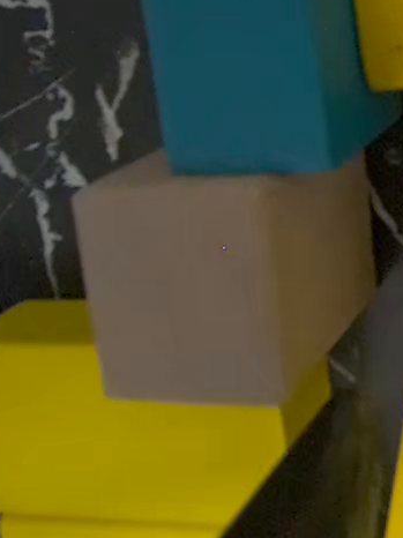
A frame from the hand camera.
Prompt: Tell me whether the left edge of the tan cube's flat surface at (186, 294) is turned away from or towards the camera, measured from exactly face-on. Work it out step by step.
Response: Normal (right, down, forward): (-0.54, 0.41, -0.74)
Result: Away

